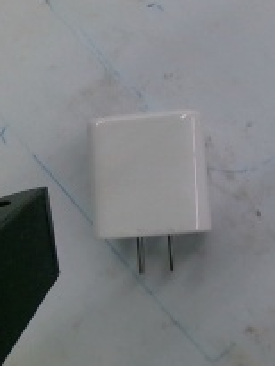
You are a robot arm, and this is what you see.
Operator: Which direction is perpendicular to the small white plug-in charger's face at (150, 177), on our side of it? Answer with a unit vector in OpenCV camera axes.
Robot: [-0.22, -0.11, -0.97]
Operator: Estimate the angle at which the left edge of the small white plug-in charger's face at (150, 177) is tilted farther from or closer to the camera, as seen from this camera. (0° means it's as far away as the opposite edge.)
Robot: farther by 11 degrees
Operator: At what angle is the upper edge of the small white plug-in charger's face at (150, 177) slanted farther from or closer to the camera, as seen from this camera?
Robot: farther by 7 degrees
